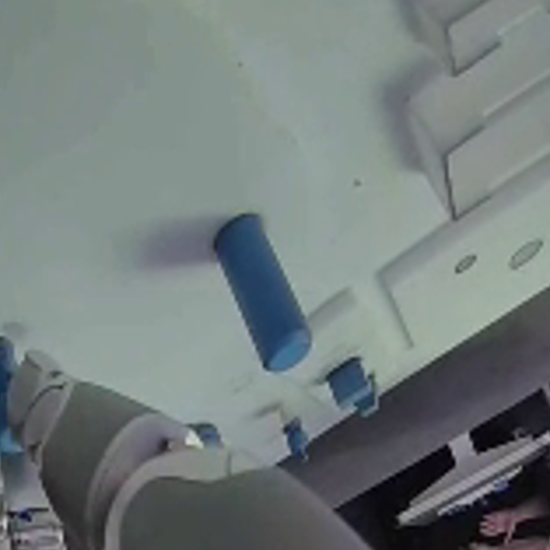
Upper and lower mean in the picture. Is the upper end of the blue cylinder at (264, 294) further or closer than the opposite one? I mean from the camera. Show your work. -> Ends: upper (230, 224); lower (295, 365)
Axis, lower to upper (right, down, forward): [-0.44, -0.74, 0.51]
Result: further
